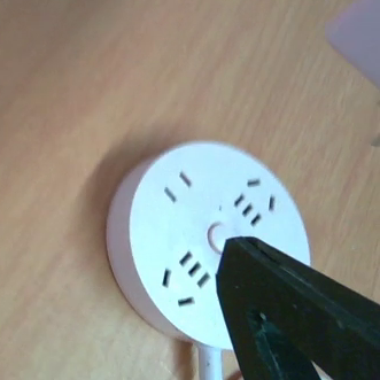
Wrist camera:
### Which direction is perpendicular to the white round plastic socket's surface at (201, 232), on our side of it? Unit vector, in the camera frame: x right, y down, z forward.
x=0.51, y=-0.17, z=-0.84

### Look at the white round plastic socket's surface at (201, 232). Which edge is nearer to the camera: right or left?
Left.

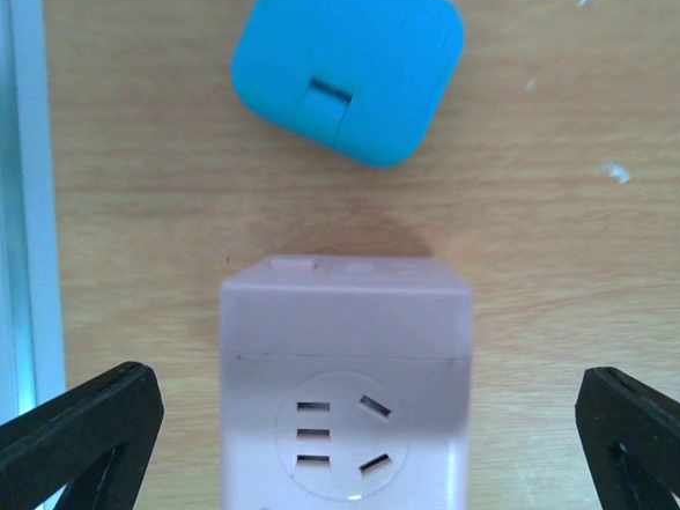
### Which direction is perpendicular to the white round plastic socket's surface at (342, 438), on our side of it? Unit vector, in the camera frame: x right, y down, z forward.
x=-0.07, y=0.12, z=-0.99

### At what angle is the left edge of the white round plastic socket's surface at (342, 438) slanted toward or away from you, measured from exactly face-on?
Away by 4°.

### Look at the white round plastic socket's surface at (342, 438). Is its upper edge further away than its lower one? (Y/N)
N

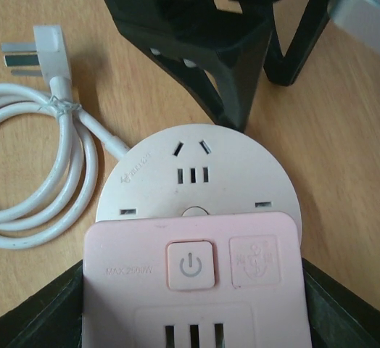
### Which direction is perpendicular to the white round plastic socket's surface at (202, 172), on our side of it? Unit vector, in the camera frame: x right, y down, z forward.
x=-0.09, y=-0.23, z=-0.97

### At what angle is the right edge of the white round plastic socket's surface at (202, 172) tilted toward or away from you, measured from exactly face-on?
Toward by 3°.

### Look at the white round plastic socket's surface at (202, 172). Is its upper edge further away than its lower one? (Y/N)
Y

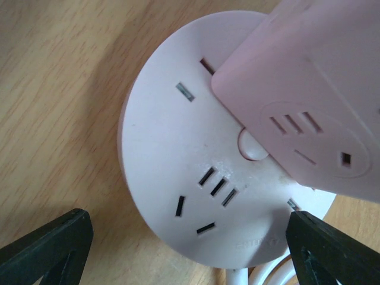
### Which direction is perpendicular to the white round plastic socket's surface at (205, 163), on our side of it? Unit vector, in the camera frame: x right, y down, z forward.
x=0.30, y=0.05, z=-0.95

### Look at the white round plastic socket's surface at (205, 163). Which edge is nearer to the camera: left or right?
Left.

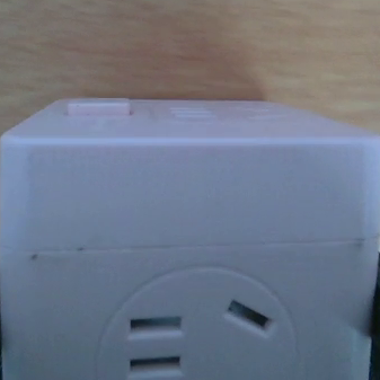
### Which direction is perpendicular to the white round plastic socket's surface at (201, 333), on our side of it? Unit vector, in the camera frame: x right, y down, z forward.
x=0.13, y=0.33, z=-0.94

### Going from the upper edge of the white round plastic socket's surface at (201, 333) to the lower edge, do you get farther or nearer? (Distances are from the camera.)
Farther.

